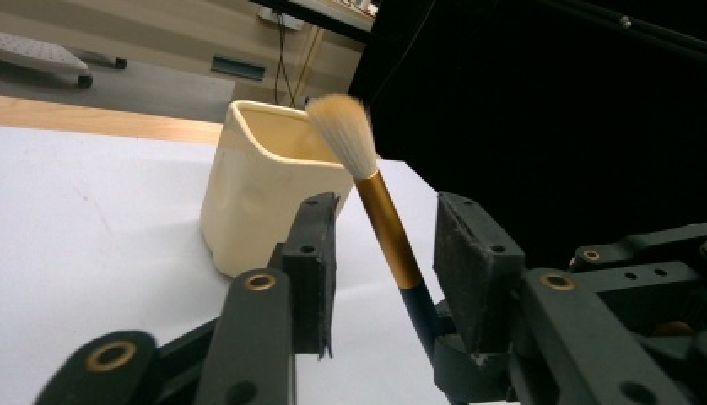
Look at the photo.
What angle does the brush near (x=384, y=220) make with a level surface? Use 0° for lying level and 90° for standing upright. 46°.
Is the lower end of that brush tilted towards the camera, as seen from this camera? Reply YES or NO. NO
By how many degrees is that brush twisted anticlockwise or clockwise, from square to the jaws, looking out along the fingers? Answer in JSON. {"direction": "anticlockwise", "degrees": 22}
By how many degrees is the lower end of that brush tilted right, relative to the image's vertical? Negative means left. 22
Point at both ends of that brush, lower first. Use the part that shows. (x=440, y=356) and (x=331, y=92)
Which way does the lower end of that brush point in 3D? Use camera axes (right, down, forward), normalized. (0.36, 0.80, 0.47)
